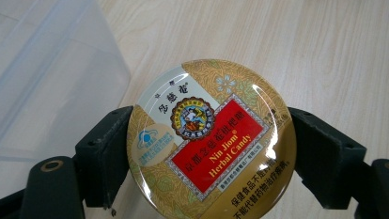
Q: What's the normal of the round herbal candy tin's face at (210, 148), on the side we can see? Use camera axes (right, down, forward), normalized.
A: (0.02, -0.15, -0.99)
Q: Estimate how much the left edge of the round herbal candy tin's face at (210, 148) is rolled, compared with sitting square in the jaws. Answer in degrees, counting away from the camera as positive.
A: 0
